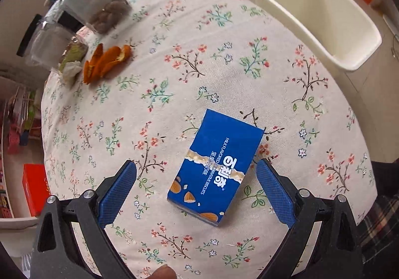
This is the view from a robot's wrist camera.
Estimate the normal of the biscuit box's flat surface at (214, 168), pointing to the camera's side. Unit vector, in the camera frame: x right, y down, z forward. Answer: x=-0.26, y=-0.07, z=-0.96
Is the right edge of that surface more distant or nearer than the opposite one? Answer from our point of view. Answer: nearer
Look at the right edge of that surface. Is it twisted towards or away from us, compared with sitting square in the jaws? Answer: towards
